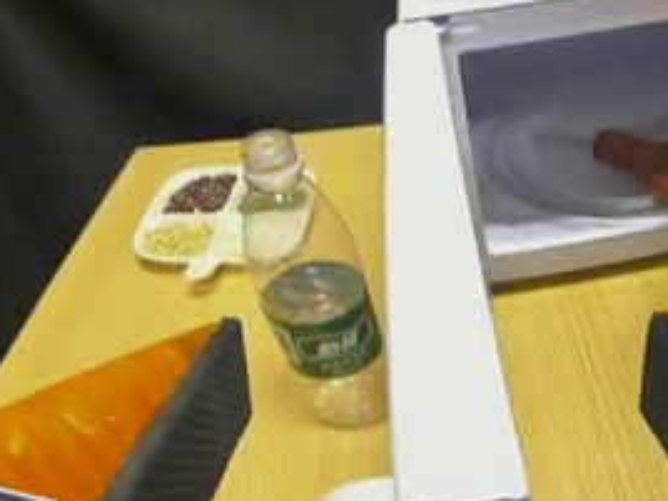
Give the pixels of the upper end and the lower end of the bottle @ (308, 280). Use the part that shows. (263, 131) and (361, 426)
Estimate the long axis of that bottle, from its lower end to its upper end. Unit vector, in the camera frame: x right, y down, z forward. (-0.21, -0.86, -0.47)
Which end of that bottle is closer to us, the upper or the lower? Upper
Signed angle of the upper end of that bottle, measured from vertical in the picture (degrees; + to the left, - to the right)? 18
